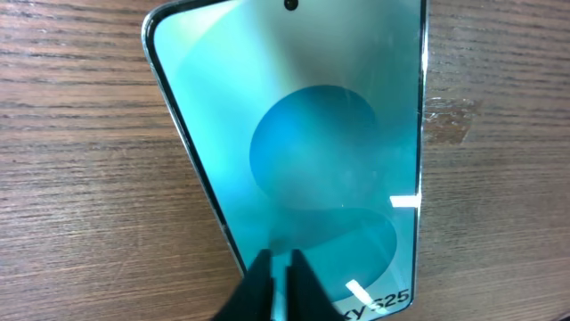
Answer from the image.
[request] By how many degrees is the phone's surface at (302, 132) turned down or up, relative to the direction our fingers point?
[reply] 2° down.
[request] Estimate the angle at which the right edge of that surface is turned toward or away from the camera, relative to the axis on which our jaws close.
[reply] 13° away.
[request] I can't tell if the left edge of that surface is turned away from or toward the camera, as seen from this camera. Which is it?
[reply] Toward.
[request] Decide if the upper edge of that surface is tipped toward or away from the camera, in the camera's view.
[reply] Toward.
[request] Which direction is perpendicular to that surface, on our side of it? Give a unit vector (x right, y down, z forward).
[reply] [0.21, 0.47, -0.86]
